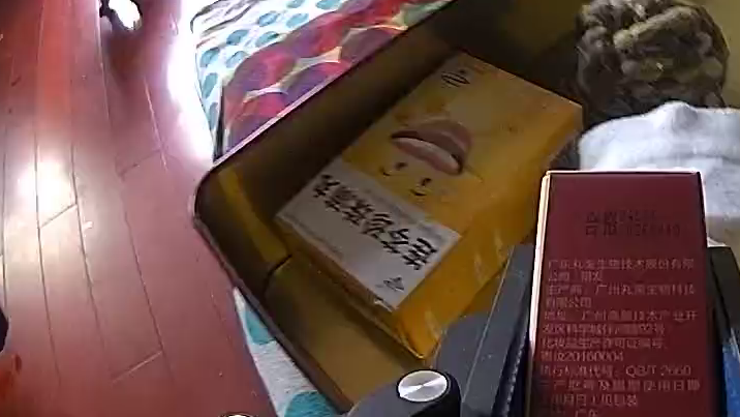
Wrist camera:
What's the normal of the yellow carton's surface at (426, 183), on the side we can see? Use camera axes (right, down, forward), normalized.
(-0.26, -0.60, -0.76)
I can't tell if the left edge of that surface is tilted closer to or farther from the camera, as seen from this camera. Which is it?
Farther.
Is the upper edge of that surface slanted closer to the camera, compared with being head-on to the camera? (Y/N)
N
